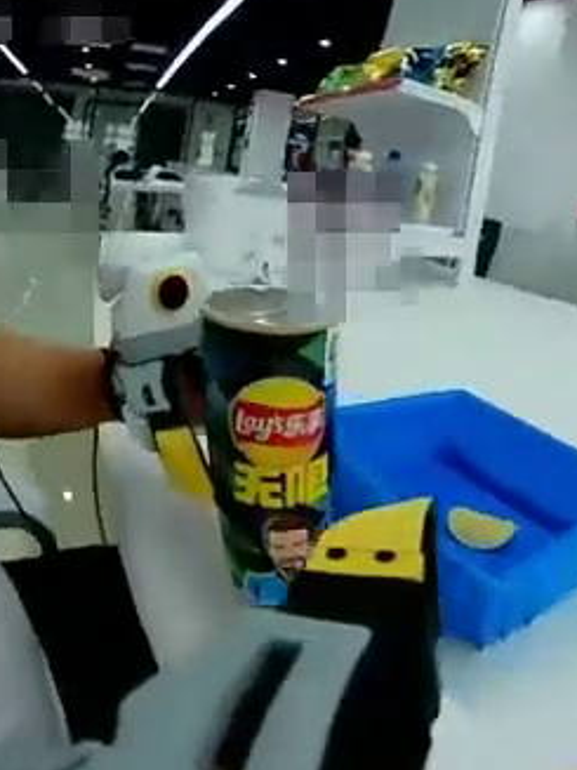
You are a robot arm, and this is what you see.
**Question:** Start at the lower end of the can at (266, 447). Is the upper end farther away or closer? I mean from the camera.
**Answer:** closer

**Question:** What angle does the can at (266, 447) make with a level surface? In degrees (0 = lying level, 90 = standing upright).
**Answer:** 88°

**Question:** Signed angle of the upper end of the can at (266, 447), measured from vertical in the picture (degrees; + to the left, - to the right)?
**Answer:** 2

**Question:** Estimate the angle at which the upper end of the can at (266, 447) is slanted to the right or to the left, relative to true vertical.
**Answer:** 2° right

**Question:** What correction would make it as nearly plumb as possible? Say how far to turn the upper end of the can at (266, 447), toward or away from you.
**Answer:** turn it 1° toward me

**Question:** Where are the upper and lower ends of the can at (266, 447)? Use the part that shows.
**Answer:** (271, 289) and (280, 604)

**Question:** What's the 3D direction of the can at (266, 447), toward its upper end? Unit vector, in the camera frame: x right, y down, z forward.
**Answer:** [0.06, -0.92, -0.38]

